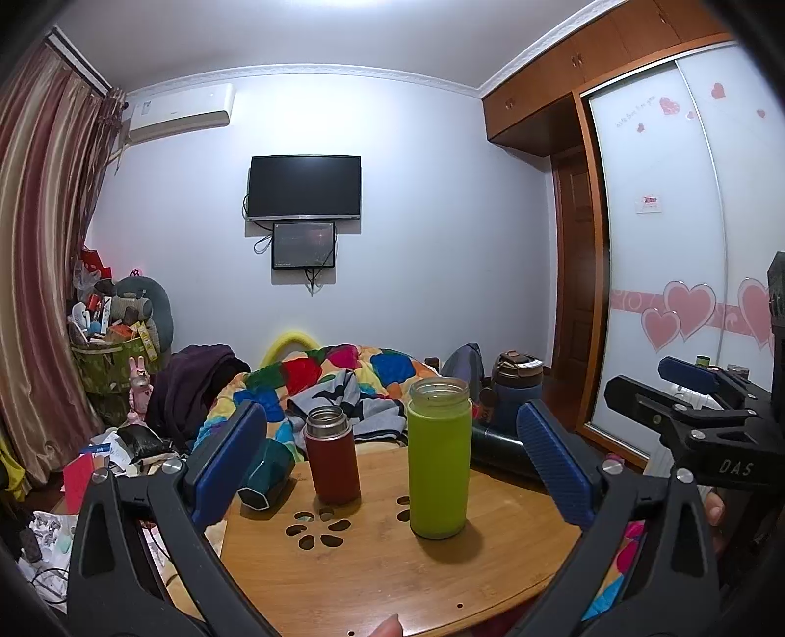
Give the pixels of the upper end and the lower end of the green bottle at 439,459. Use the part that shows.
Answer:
440,377 and 436,539
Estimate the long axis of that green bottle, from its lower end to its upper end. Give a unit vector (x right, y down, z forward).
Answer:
[-0.04, -0.99, -0.10]
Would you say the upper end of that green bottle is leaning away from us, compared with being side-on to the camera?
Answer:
nope
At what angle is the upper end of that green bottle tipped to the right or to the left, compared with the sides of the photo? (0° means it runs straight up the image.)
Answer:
2 degrees right
